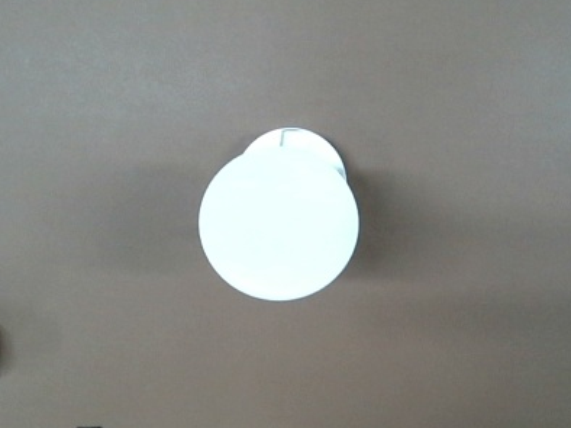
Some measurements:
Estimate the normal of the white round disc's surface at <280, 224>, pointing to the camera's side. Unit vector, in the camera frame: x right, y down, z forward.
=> (-0.01, -0.13, -0.99)
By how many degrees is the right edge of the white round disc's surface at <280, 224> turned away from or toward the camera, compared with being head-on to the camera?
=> toward by 1 deg
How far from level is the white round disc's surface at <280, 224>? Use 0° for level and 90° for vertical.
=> 15 deg
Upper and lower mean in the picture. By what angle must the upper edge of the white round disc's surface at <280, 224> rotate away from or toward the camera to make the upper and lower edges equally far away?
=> turn it toward the camera by 6 deg
